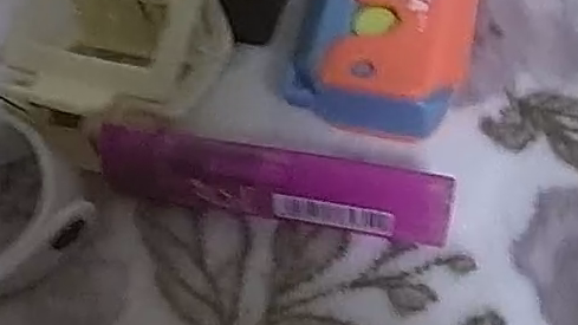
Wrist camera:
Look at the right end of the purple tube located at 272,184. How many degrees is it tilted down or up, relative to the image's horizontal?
Down by 9 degrees.

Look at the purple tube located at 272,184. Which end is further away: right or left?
Left.

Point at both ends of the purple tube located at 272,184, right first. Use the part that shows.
450,216 and 94,156

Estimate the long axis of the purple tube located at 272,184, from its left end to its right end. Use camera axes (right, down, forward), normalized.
(0.97, 0.15, -0.20)

